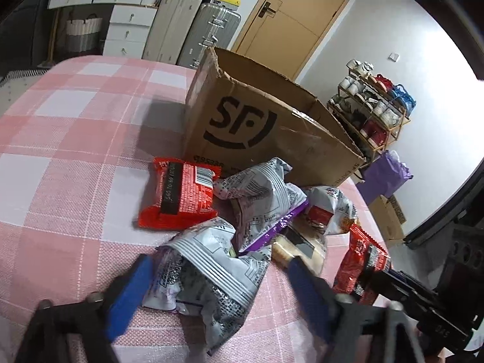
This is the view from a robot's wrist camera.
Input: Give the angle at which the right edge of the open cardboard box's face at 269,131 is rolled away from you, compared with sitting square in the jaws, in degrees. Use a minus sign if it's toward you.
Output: 2
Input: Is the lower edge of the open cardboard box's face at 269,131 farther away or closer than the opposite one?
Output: Farther away.
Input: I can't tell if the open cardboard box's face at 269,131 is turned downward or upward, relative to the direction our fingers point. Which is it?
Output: Down.
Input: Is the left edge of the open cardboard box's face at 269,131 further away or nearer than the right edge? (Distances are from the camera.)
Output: Nearer.
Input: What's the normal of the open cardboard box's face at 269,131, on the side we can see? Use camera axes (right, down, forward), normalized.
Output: [0.11, 0.72, -0.69]
